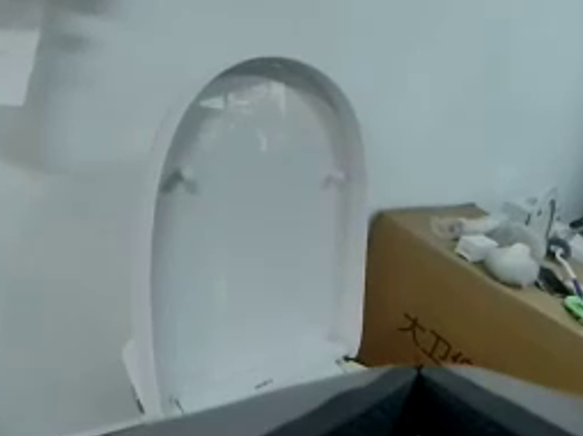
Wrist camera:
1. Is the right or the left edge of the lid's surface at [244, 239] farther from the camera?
Right
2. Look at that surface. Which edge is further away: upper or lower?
Lower
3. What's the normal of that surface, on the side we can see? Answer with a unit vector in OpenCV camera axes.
[0.58, 0.24, -0.78]
